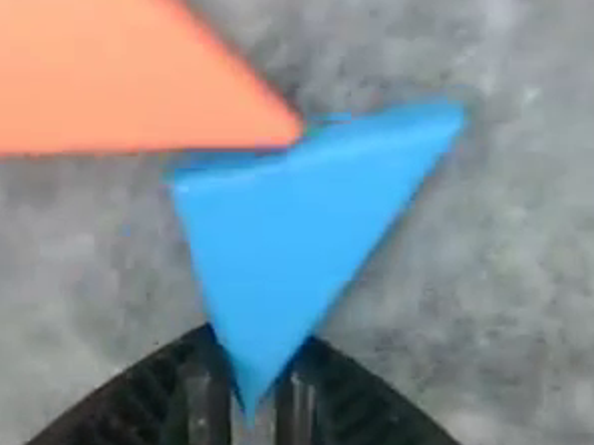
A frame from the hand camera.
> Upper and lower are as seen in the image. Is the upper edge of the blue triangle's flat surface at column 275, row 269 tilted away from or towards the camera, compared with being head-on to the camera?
Towards the camera.
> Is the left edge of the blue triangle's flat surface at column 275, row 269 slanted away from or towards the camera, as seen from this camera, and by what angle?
3 deg towards the camera.
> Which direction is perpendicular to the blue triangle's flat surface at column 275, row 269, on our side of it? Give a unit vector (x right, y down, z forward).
x=0.07, y=0.49, z=-0.87
